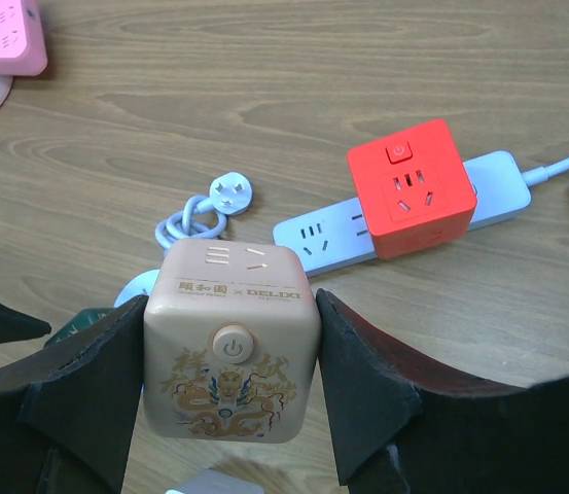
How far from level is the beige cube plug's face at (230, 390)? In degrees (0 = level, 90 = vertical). 43°.
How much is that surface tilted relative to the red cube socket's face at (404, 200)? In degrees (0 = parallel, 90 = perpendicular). 43°.
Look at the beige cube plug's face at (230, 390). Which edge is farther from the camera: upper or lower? Lower.
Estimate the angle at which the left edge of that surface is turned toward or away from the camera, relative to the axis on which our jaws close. 2° toward.
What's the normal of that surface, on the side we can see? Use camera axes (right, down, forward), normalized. x=0.12, y=0.38, z=-0.92
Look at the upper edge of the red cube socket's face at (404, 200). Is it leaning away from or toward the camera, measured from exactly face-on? Away.
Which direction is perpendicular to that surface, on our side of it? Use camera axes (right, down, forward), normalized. x=-0.28, y=-0.24, z=-0.93
